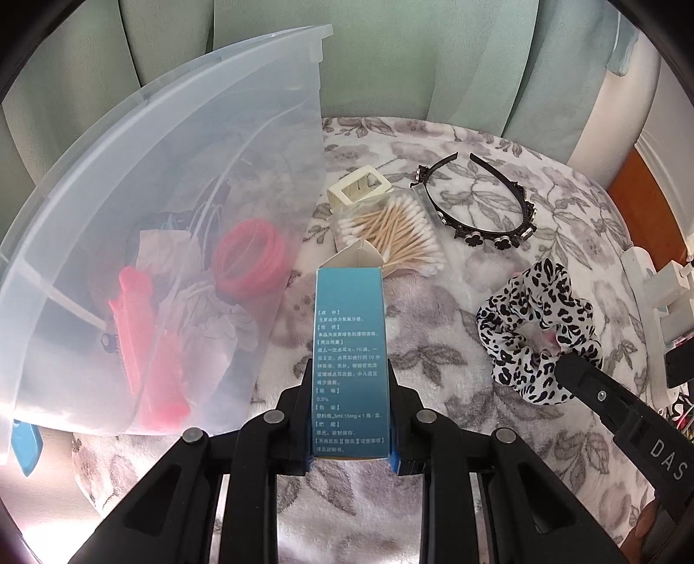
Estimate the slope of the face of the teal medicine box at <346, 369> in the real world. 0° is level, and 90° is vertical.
3 deg.
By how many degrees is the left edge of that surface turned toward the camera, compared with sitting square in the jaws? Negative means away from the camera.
-3
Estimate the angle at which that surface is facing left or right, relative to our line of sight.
2 deg left.
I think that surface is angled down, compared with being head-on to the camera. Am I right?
No.
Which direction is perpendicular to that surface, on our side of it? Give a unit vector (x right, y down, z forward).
[-0.03, -0.49, -0.87]
